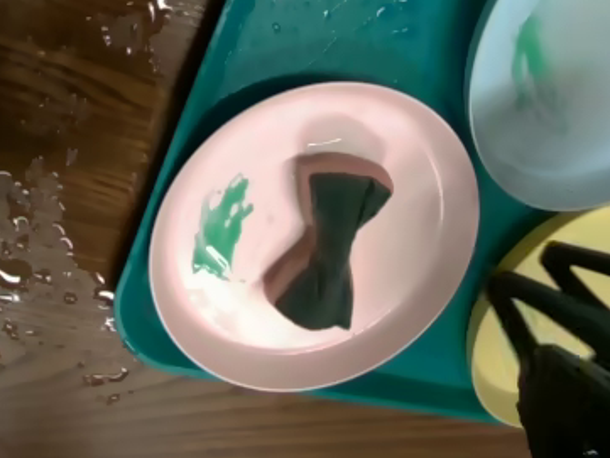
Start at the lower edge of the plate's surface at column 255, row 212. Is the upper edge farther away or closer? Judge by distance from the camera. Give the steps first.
Normal (right, down, forward): (0.32, 0.45, -0.83)
Result: Closer

